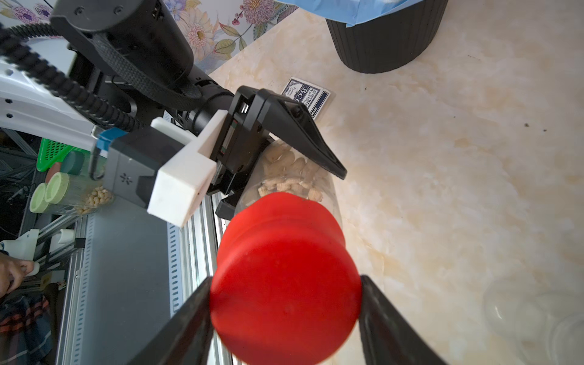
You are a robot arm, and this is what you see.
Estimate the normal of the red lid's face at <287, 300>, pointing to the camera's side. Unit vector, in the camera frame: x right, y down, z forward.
x=0.06, y=0.18, z=-0.98
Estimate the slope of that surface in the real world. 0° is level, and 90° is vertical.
36°
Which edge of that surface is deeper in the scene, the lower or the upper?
lower
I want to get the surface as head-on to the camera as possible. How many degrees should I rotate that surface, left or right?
turn it 3° left
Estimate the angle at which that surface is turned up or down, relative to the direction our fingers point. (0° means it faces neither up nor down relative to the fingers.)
18° up
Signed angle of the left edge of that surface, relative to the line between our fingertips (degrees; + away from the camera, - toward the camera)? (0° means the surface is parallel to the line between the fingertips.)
-2
